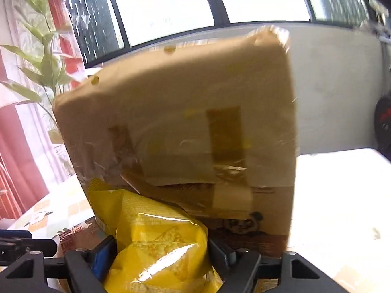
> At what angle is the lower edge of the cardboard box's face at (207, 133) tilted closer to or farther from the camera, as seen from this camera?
farther by 19°
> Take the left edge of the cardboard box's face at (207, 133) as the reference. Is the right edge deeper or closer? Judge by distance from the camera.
closer
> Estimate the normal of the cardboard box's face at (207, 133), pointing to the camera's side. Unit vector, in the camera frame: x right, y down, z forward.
(-0.31, 0.37, -0.87)
